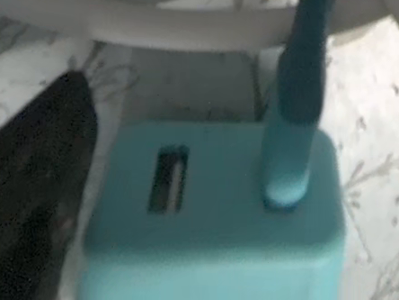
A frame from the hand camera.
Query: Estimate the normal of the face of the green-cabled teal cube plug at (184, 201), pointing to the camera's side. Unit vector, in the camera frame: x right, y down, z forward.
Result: x=0.02, y=-0.57, z=-0.82
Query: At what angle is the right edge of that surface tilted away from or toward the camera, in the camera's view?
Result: away by 1°
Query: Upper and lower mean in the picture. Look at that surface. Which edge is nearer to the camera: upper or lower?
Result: lower
